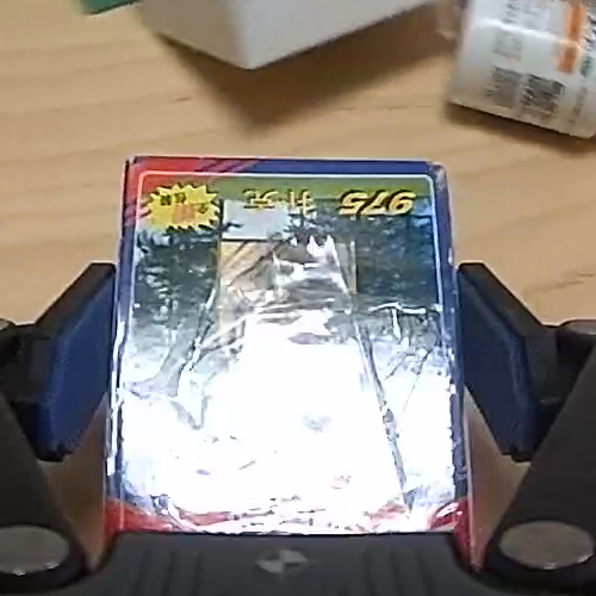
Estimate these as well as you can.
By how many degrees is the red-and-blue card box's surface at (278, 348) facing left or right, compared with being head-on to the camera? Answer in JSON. {"direction": "left", "degrees": 1}
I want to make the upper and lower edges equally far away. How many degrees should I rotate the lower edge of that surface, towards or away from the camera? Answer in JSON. {"turn": "away", "degrees": 13}
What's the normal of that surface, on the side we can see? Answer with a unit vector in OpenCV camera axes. [0.01, -0.28, -0.96]
